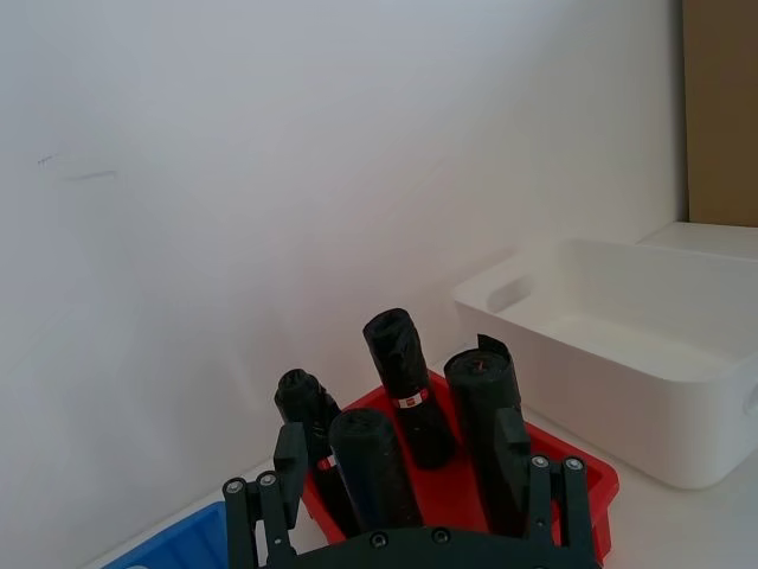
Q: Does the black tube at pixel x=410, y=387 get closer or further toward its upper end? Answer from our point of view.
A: Closer
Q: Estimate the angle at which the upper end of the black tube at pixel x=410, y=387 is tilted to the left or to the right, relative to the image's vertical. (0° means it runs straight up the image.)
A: 20 deg to the left
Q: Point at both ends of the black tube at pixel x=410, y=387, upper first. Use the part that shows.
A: x=382, y=312 and x=439, y=466
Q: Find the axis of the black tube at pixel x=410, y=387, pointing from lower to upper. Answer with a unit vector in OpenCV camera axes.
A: [-0.32, -0.88, -0.34]
